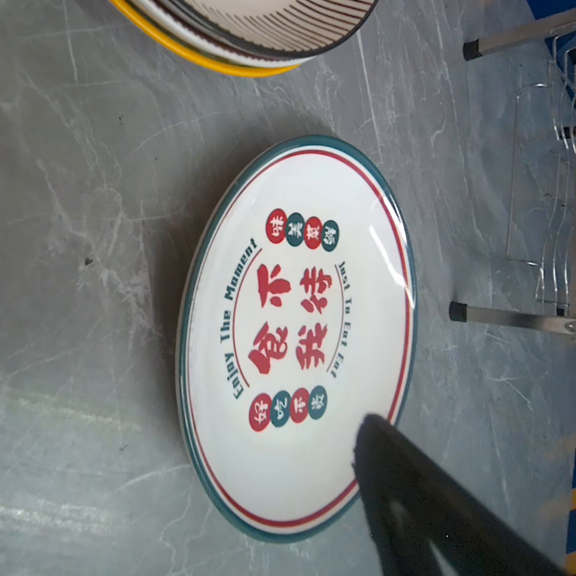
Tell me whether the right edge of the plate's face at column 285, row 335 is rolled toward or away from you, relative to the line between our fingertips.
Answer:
away
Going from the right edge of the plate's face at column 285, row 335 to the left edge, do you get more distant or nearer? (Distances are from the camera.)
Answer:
nearer
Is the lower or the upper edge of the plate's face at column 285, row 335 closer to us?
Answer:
upper
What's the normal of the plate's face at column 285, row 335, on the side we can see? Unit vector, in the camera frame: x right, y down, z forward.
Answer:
x=0.75, y=0.12, z=-0.65
